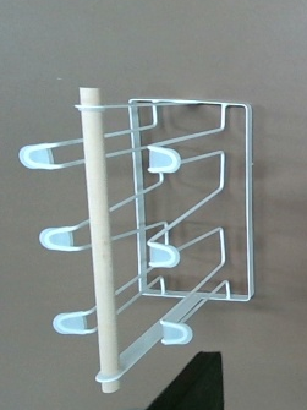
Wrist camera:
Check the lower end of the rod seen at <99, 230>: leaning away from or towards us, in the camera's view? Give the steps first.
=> Ends: lower <110, 376>; upper <90, 87>
Axis, upper to lower (right, down, forward): (0.05, 0.96, 0.28)
Result: Away.
